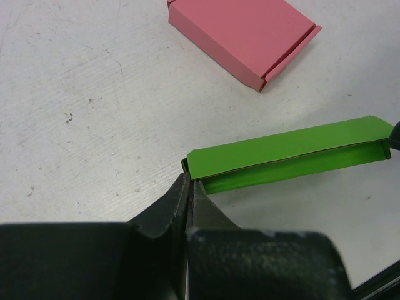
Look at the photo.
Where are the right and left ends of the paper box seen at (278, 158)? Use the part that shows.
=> (395, 135) and (184, 176)
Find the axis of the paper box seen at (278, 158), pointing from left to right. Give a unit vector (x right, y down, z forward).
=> x=0.98, y=-0.19, z=0.03
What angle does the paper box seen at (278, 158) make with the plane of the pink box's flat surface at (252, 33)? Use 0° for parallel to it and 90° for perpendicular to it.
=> 0 degrees
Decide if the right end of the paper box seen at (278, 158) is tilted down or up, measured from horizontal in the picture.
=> up
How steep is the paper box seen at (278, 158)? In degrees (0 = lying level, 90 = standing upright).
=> 0 degrees
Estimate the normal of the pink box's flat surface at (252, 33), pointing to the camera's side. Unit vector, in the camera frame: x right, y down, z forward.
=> x=-0.02, y=-0.20, z=-0.98
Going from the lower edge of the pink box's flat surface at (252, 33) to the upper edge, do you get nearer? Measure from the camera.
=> no
